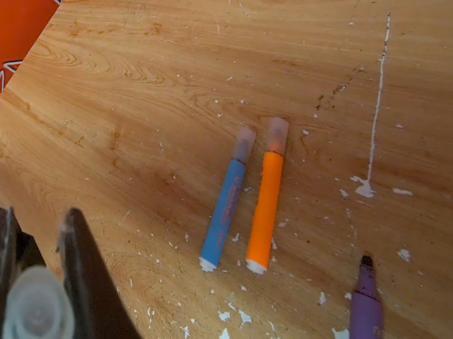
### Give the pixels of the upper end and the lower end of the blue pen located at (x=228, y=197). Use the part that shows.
(x=249, y=128) and (x=206, y=271)

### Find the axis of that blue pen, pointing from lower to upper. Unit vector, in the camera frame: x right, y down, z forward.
(0.34, -0.90, 0.28)

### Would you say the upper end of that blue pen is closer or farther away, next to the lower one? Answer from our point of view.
farther away

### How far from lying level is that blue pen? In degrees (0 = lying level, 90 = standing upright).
1 degree

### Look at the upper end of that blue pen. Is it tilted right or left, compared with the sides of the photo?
right

